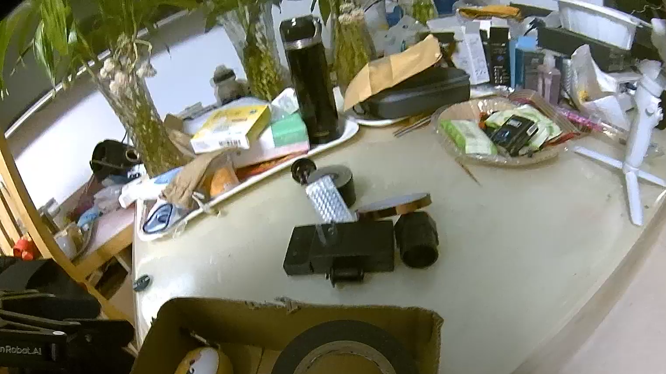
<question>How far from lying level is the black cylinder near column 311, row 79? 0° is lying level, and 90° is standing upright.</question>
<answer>89°.</answer>
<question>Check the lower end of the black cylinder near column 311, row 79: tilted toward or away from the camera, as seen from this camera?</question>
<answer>Away.</answer>
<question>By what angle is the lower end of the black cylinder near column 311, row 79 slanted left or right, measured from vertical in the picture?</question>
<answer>13° right.</answer>
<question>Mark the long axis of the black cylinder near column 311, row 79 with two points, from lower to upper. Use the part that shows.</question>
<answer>column 326, row 143 and column 296, row 17</answer>
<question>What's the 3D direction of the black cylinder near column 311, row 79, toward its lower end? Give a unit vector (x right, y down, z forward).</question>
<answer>(0.19, 0.82, 0.54)</answer>
